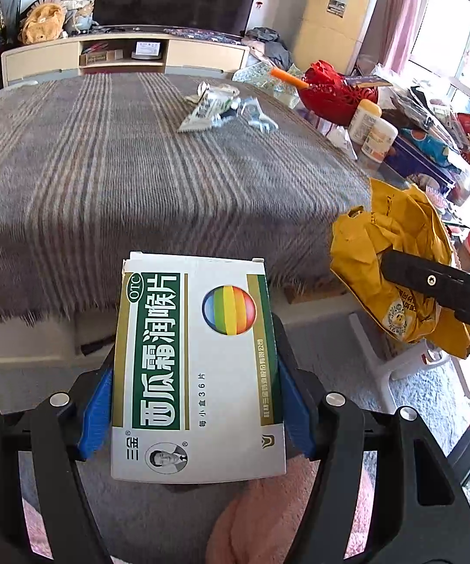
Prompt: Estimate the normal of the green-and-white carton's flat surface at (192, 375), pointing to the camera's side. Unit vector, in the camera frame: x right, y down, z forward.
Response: [0.17, -0.50, -0.85]

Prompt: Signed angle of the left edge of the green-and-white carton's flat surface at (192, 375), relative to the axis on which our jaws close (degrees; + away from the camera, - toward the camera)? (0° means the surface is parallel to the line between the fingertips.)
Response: -2

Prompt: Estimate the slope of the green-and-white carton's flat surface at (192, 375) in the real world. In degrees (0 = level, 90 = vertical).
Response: 8°

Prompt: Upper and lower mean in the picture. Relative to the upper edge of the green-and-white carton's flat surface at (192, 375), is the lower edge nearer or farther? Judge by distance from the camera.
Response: Nearer

